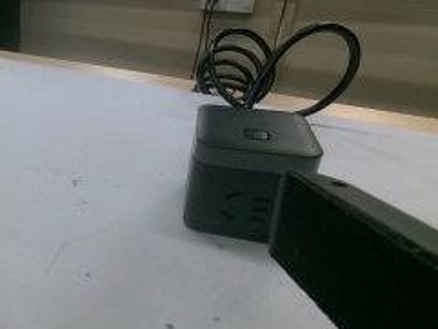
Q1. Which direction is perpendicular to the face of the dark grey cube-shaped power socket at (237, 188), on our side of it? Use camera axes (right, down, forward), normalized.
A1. [0.00, 0.48, -0.88]

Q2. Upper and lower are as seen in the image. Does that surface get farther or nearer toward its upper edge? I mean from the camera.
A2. nearer

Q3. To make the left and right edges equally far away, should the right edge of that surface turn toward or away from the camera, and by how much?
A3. turn it 2° toward the camera

